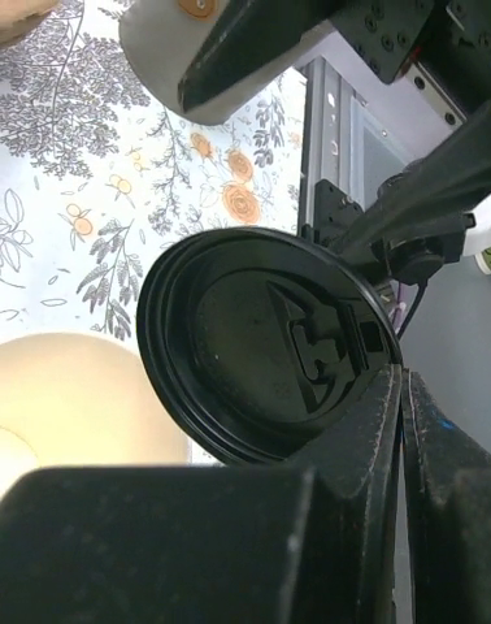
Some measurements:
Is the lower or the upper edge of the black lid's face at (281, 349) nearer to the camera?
Upper
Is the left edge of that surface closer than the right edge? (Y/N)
N
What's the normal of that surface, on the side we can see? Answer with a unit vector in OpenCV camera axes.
[-0.42, 0.39, -0.82]
